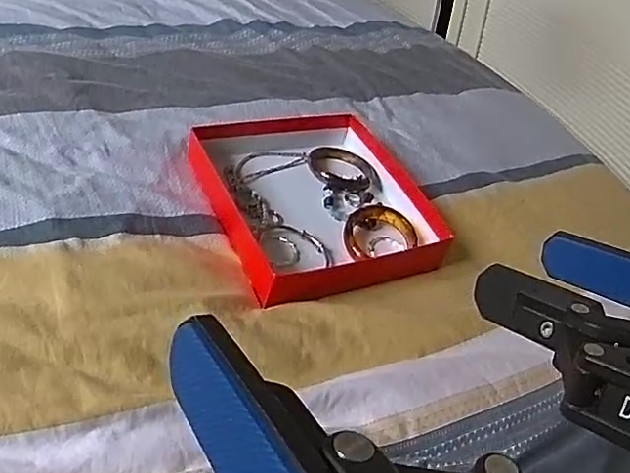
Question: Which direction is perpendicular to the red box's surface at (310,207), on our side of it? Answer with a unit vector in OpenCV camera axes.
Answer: (0.28, -0.72, -0.64)

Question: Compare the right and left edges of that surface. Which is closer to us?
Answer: left

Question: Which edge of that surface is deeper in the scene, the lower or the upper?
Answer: upper

